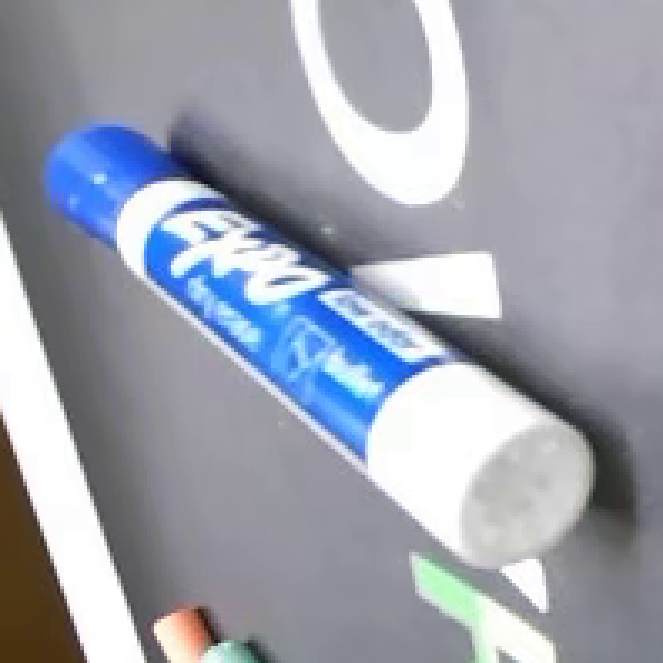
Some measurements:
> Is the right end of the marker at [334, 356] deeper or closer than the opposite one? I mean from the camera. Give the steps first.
Ends: right [565, 534]; left [61, 142]
Axis, left to right (right, down, forward): x=0.45, y=0.38, z=-0.81
Result: closer
